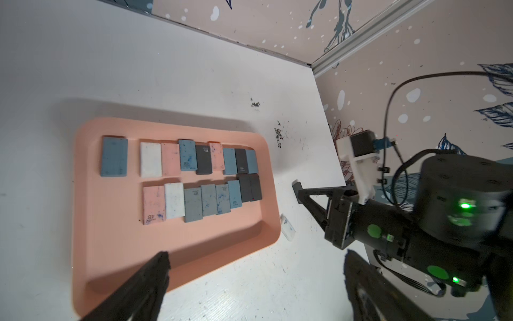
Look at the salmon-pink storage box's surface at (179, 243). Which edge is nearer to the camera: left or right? Left.
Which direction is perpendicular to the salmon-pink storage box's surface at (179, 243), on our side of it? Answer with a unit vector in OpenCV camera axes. [0.64, -0.14, -0.76]
